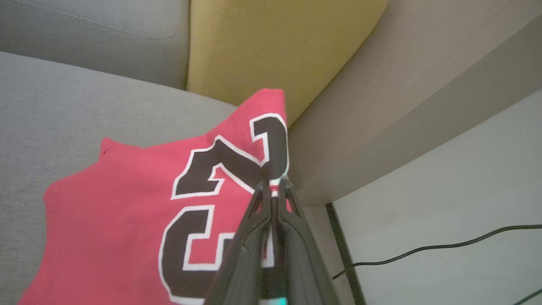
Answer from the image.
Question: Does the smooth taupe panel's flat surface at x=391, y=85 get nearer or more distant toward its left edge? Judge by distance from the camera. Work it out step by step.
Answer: Normal (right, down, forward): [-0.87, -0.08, -0.48]
Result: More distant

